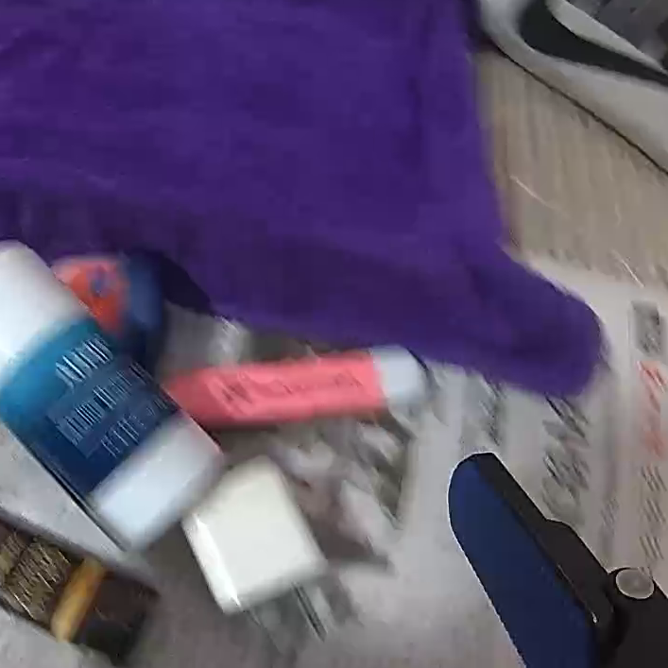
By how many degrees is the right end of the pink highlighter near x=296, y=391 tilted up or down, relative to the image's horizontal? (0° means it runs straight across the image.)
8° up
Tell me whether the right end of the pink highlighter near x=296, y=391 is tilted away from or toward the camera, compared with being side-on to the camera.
Away from the camera
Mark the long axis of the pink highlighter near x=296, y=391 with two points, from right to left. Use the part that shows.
x=426, y=371 and x=165, y=406
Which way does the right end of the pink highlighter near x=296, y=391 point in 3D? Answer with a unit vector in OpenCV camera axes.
x=0.96, y=-0.12, z=0.26
